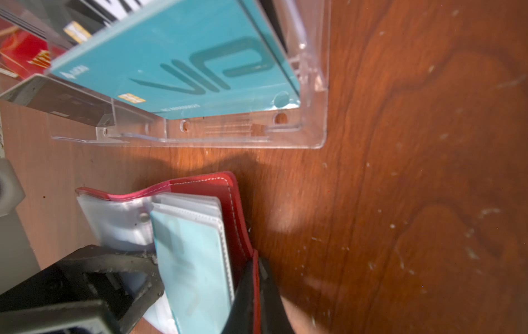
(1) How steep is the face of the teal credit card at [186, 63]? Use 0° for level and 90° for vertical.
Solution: 75°
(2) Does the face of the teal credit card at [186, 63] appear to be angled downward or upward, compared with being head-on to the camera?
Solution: down
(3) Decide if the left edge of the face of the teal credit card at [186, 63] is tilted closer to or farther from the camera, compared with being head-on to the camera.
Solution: farther
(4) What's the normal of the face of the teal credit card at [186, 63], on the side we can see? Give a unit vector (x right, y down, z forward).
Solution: [-0.10, 0.99, -0.12]
